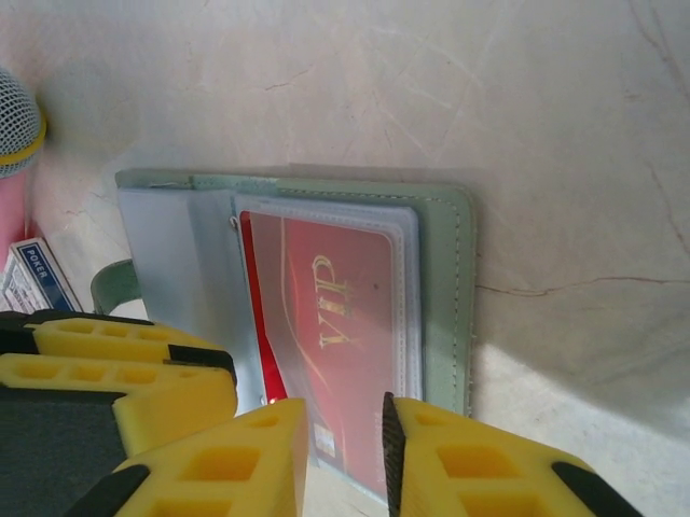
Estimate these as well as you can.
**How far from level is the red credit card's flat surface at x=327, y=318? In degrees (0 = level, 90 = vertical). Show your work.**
Normal (right, down, forward): (-0.59, 0.32, -0.75)
Up: (-0.59, 0.31, -0.74)
Result: 0 degrees

